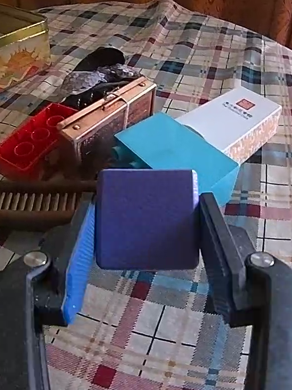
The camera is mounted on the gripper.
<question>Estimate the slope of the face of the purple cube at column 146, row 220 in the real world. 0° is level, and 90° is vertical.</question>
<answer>31°</answer>
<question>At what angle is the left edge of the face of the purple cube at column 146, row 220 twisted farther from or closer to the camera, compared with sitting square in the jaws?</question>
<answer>0°</answer>
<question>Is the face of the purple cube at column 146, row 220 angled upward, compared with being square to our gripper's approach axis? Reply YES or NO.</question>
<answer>YES</answer>
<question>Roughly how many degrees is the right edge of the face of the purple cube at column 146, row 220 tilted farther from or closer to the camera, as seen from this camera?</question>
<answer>0°</answer>
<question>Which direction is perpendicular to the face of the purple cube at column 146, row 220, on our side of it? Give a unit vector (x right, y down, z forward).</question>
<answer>x=0.01, y=-0.16, z=-0.99</answer>
